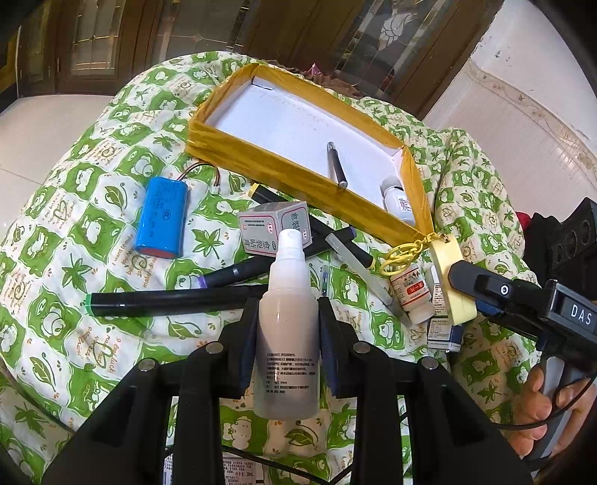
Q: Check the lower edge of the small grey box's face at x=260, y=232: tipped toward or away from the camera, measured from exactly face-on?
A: away
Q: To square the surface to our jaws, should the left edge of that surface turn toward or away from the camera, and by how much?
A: turn it toward the camera by 37°
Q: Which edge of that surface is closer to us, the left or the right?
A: right
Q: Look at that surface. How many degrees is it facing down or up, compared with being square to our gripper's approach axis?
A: down by 13°
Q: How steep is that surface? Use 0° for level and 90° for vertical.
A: 81°
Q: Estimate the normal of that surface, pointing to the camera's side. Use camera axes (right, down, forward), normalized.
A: x=-0.57, y=0.36, z=-0.74
